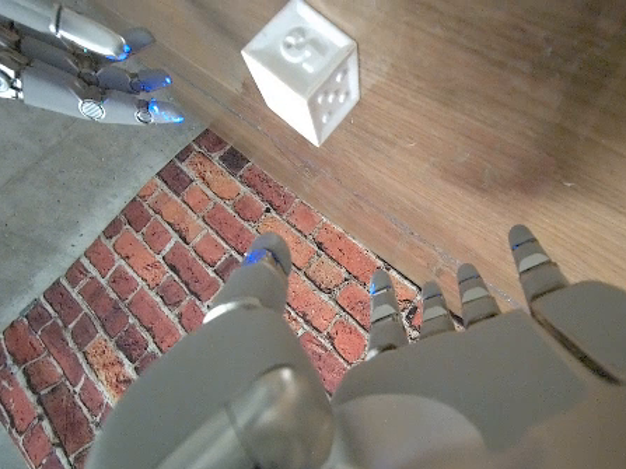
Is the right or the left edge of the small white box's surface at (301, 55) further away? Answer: the left edge
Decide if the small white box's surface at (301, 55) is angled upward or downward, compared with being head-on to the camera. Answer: upward
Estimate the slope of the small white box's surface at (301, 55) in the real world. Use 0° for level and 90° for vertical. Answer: 82 degrees
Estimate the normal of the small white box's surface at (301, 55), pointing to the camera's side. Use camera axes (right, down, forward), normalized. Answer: (-0.25, -0.15, -0.96)
